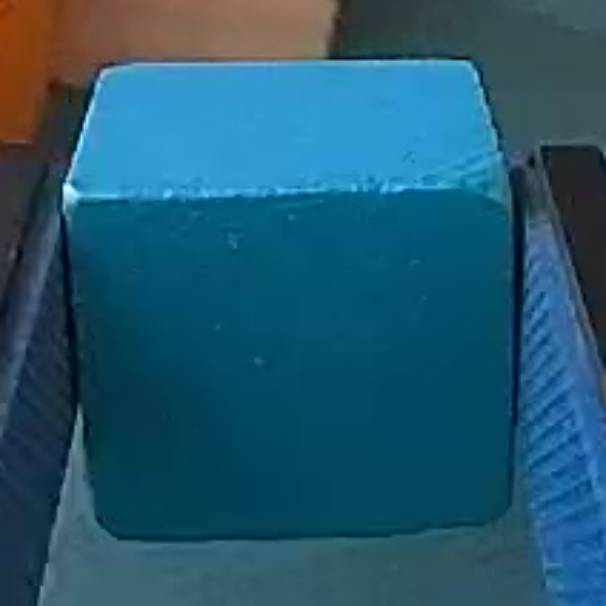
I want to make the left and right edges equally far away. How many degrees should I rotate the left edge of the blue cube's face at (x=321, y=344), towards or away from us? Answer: Turn it 2° away from us
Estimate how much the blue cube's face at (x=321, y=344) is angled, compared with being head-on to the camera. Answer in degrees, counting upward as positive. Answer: -31
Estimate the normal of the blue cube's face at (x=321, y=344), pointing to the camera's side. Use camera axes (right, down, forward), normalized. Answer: [0.02, 0.50, -0.87]
